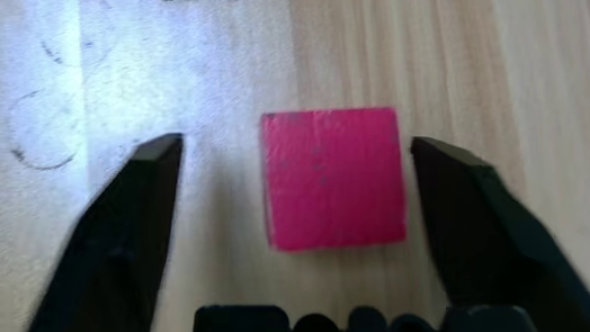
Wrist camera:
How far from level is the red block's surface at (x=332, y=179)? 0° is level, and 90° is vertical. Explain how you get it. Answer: Normal (right, down, forward): x=0.11, y=-0.03, z=-0.99
Up: x=0.11, y=-0.03, z=-0.99
Result: 0°
